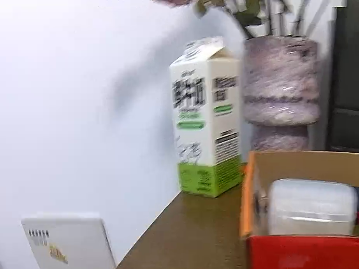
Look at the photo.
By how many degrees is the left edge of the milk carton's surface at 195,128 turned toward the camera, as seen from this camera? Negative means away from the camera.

-41

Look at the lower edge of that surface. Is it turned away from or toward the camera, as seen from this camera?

away from the camera

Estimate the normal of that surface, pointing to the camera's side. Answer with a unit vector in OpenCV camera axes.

(-0.68, 0.20, -0.71)

